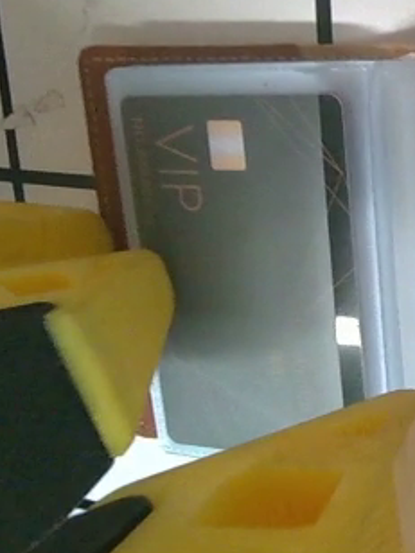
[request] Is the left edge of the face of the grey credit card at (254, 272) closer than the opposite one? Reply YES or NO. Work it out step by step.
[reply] Normal (right, down, forward): x=-0.63, y=0.34, z=-0.70
Result: NO
